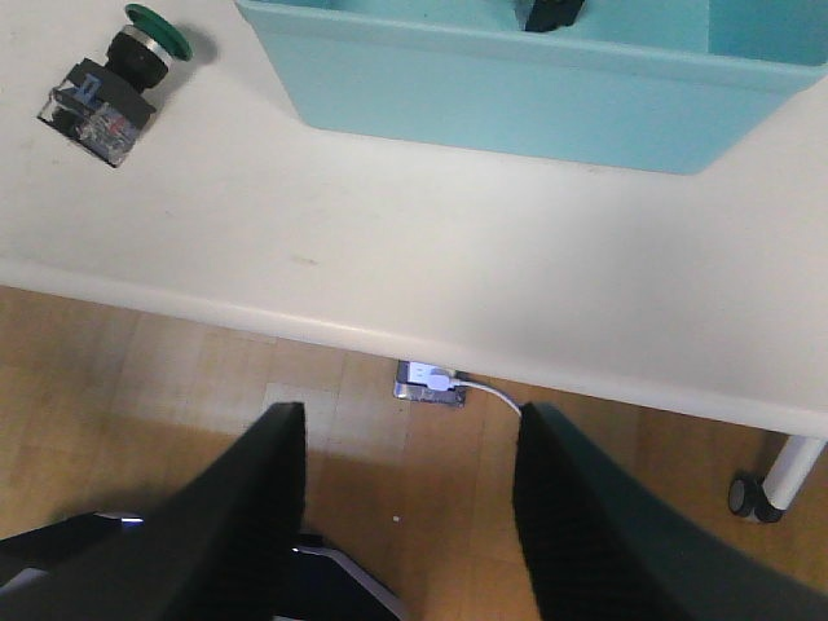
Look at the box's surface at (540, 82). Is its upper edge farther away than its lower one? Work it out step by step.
Normal (right, down, forward): [-0.18, 0.97, -0.14]
Result: No.
